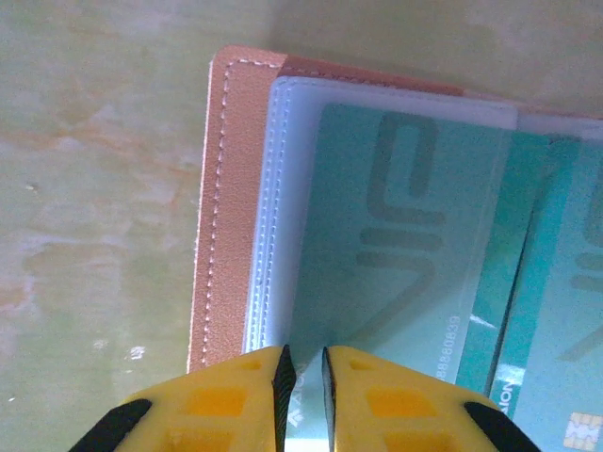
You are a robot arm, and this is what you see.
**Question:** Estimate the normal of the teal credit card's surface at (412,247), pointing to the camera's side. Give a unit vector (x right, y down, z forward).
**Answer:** x=0.13, y=0.22, z=-0.97

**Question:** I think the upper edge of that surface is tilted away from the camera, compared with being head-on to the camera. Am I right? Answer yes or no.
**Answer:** No

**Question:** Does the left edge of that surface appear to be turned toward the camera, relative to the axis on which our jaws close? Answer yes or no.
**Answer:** Yes

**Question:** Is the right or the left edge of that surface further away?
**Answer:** Right

